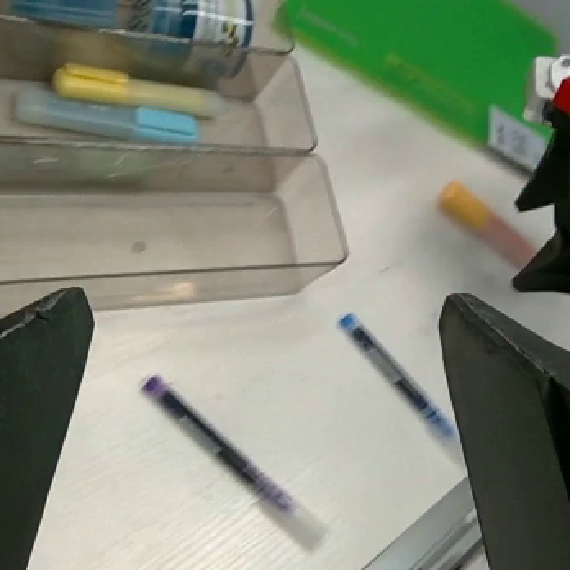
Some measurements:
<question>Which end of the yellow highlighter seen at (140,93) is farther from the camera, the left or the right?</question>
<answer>The right end.</answer>
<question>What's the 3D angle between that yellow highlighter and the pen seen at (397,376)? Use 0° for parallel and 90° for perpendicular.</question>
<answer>55 deg.</answer>
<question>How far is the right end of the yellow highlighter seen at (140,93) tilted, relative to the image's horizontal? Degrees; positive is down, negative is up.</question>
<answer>9</answer>
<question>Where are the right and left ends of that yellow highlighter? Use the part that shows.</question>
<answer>(223,106) and (53,78)</answer>
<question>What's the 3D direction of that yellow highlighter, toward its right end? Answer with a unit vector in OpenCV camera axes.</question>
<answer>x=0.81, y=-0.01, z=0.58</answer>
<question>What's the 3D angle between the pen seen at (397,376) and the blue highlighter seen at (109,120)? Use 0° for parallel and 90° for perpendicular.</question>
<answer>45 deg.</answer>
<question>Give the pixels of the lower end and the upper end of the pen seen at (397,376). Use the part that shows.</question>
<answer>(454,439) and (343,316)</answer>
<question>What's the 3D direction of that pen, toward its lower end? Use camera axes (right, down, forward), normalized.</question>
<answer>x=0.67, y=0.74, z=0.06</answer>
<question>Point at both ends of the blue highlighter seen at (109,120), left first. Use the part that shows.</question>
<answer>(15,105) and (197,134)</answer>
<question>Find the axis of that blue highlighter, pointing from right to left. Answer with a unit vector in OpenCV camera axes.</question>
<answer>x=-0.94, y=-0.08, z=-0.34</answer>
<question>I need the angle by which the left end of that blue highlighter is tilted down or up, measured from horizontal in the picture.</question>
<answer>Up by 9 deg.</answer>
